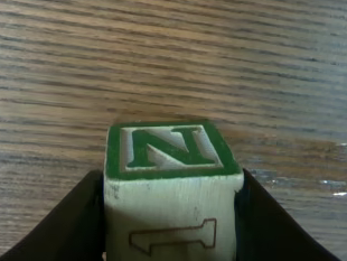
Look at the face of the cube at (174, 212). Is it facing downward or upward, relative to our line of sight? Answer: down
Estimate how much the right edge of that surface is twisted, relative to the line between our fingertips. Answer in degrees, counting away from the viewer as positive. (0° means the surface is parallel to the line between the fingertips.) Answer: 8
